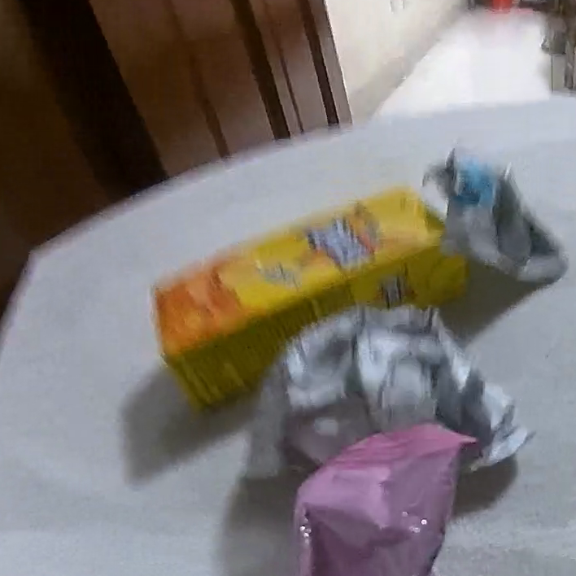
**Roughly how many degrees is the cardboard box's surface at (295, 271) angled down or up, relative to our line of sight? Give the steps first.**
Normal (right, down, forward): [-0.22, -0.78, -0.59]
Result: 55 deg up.

